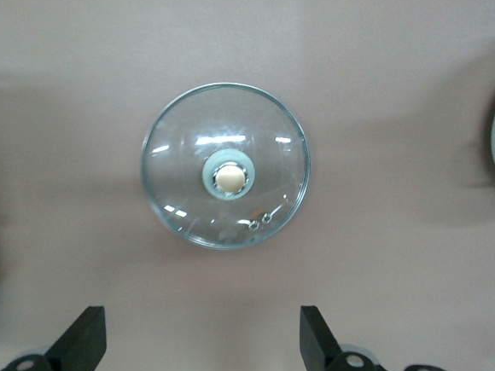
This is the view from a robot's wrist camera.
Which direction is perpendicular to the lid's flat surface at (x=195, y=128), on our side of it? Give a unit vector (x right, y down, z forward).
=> (0.13, 0.23, -0.96)
